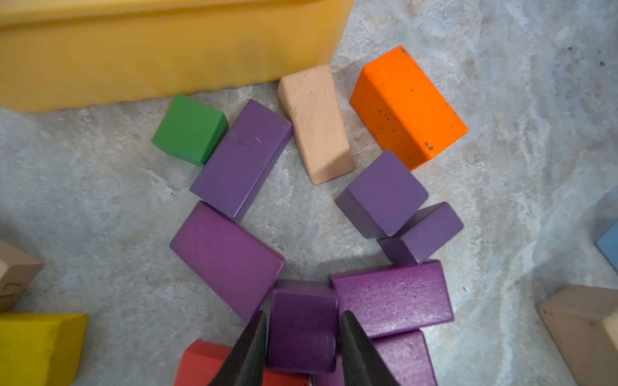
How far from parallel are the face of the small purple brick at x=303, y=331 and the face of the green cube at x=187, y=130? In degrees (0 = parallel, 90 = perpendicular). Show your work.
Normal (right, down, forward): [0.10, -0.19, -0.98]
Other normal: [0.11, -0.15, -0.98]
Result: 3 deg
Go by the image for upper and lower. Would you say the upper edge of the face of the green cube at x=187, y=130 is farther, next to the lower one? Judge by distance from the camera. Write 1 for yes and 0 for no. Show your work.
Normal (right, down, forward): [0.11, -0.15, -0.98]
Result: 1
